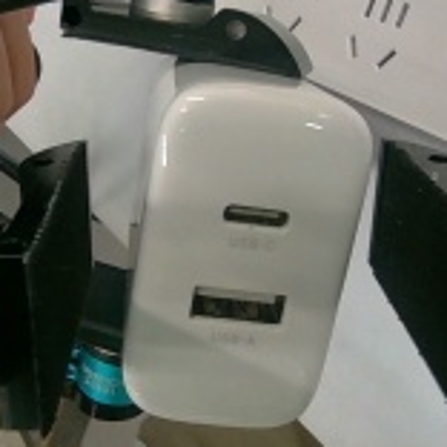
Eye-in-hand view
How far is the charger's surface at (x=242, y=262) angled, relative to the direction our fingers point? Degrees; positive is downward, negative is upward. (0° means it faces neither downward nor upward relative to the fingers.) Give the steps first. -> Normal (right, down, forward): (0.03, 0.35, -0.94)
Fingers: (-0.09, -0.41, 0.91)
Result: -4
